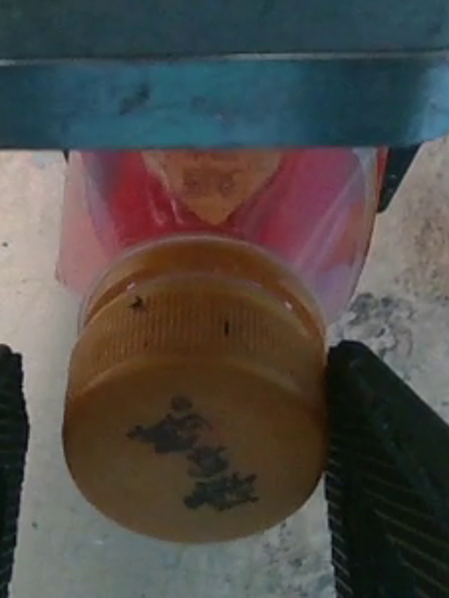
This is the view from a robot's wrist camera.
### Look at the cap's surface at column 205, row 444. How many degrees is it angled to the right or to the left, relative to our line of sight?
to the right by 2°

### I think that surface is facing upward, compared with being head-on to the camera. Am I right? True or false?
false

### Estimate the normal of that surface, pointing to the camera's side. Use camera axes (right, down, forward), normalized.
[0.05, 0.54, -0.84]

